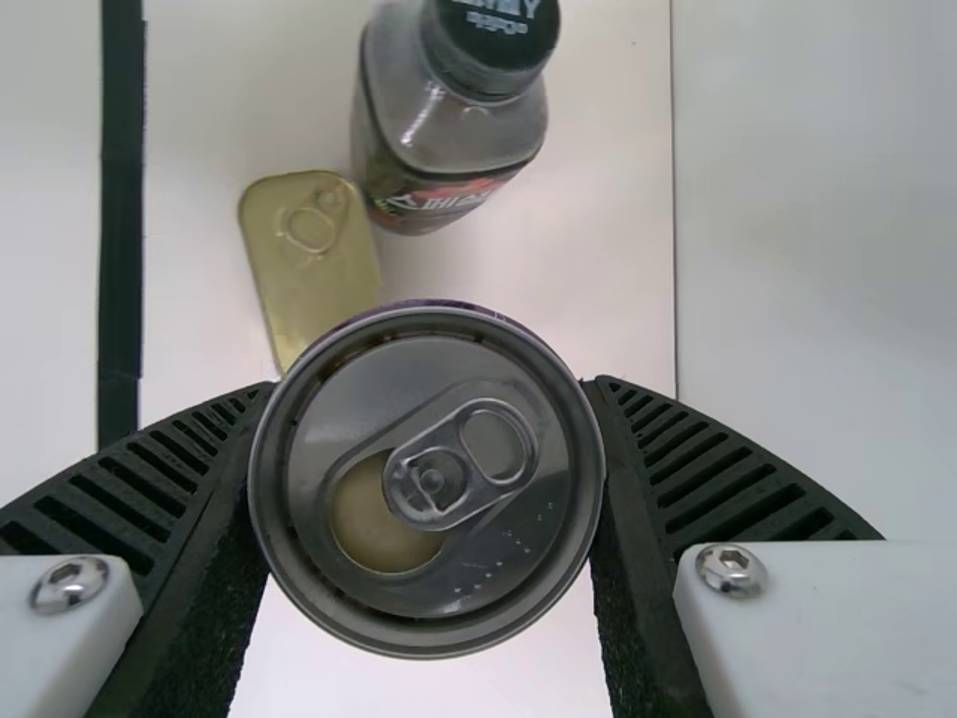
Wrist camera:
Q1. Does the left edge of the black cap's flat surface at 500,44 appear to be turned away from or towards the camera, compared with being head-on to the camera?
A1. Towards

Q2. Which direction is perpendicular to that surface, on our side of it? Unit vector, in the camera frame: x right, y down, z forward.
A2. [0.24, 0.05, -0.97]

